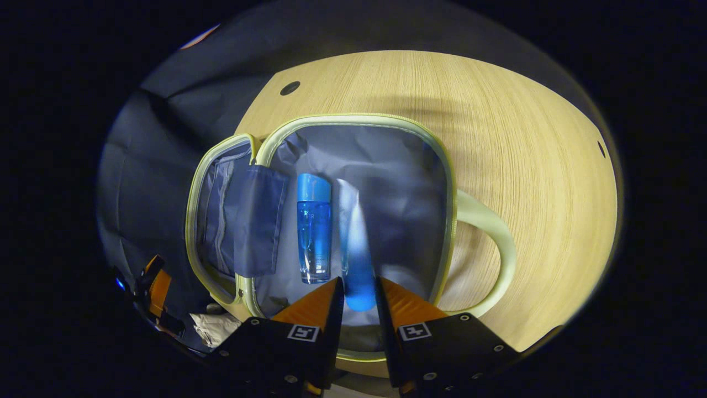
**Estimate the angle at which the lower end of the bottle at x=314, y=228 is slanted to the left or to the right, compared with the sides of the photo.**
0 degrees

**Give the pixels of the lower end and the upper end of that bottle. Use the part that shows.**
x=316, y=283 and x=316, y=173

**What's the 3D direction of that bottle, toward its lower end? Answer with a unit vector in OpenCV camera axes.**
[0.00, 0.99, -0.11]

